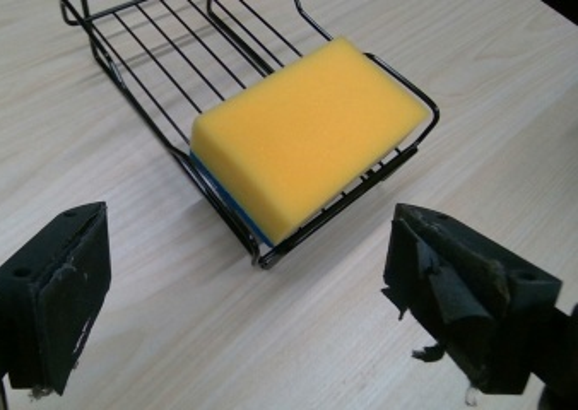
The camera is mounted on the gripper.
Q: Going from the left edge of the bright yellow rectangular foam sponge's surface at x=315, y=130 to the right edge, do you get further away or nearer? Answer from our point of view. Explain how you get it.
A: Normal (right, down, forward): x=0.30, y=-0.40, z=-0.87
Result: further away
